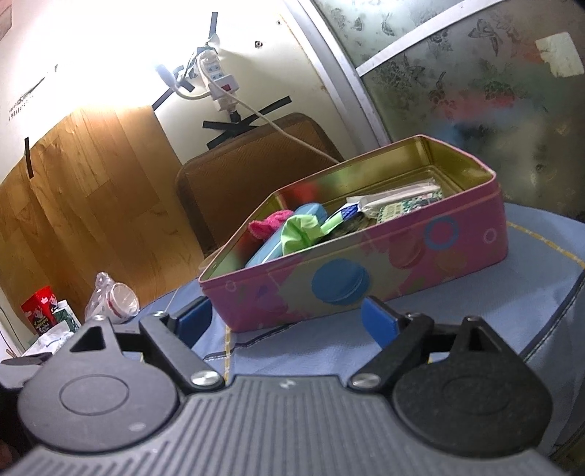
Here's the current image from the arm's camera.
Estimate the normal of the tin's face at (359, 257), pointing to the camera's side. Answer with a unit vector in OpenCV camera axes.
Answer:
(-0.23, 0.43, -0.87)
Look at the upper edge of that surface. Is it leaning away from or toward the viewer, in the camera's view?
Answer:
toward
